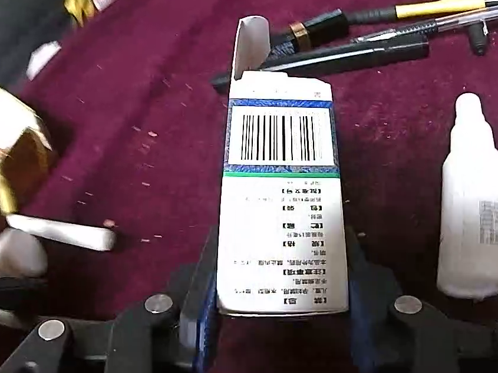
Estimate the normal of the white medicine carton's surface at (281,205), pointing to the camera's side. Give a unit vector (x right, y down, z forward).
(0.00, -0.41, -0.91)

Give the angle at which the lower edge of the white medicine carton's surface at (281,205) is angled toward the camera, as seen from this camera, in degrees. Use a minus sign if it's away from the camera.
21

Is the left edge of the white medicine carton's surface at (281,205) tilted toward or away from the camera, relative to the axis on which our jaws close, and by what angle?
4° toward

